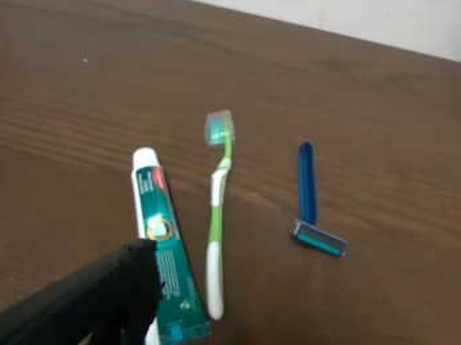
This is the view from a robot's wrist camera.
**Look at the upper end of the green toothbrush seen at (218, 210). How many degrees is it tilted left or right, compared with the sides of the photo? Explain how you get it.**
Ends: upper (224, 110); lower (211, 320)
Result: 4° right

